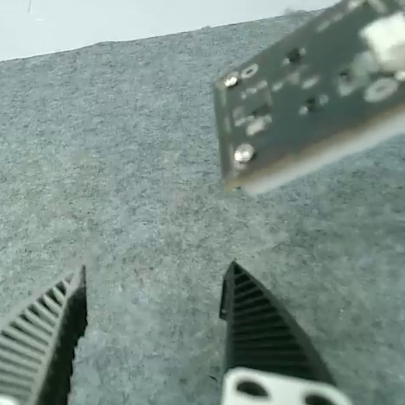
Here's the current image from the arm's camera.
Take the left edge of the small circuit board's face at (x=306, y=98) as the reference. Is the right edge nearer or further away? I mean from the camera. nearer
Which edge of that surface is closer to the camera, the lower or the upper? lower
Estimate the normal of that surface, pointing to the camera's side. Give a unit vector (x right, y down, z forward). [-0.58, -0.48, -0.66]
